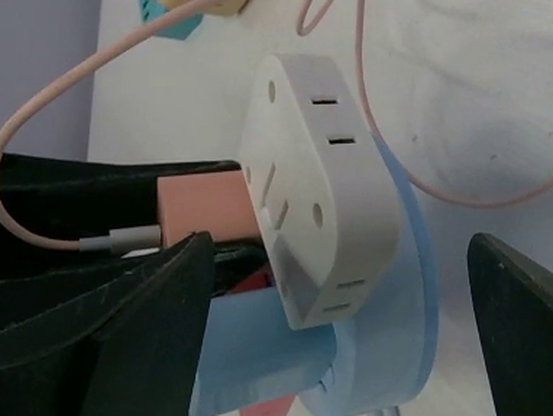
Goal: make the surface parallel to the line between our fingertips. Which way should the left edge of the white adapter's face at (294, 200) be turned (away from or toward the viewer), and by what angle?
turn it toward the viewer by 64 deg

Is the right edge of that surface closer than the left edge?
yes

